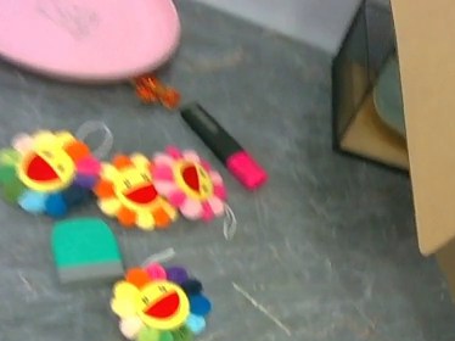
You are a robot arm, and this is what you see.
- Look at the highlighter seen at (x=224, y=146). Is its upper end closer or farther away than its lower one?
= Farther away.
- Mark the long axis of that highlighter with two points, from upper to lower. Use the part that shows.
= (x=185, y=104) and (x=260, y=185)
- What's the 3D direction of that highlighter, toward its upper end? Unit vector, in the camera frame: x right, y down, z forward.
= x=-0.61, y=-0.67, z=0.42
